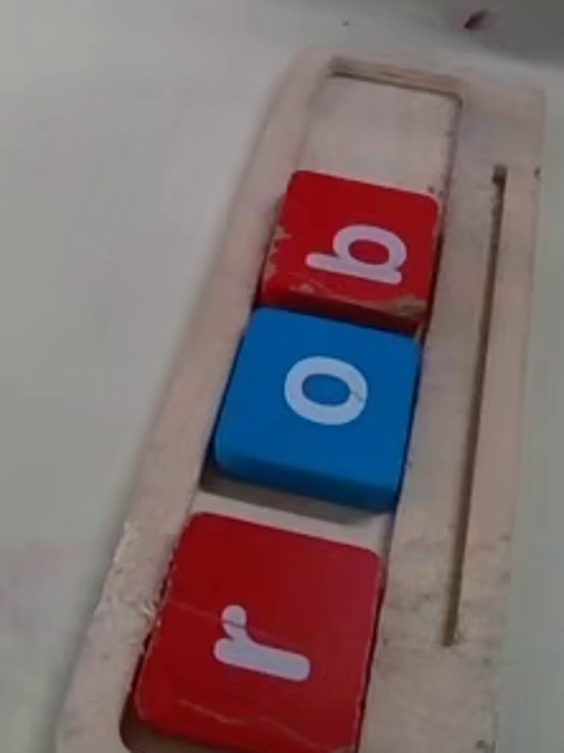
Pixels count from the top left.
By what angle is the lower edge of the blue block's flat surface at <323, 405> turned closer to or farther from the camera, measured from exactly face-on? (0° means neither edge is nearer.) 32° closer
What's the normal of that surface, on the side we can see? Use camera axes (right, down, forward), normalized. [0.06, -0.55, -0.83]
